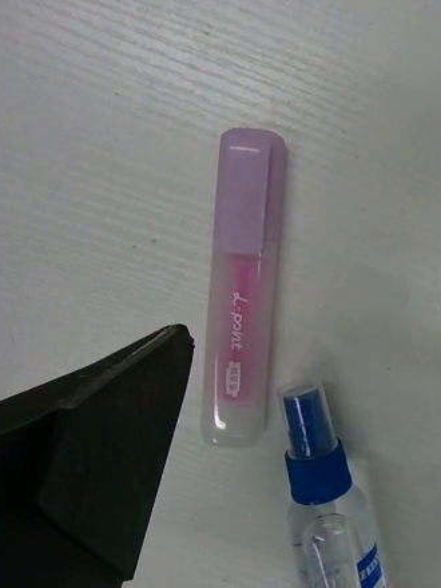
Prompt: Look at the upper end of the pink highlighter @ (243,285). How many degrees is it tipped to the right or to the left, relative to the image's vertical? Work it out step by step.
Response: Ends: upper (255,129); lower (232,445)
Result: 4 degrees right

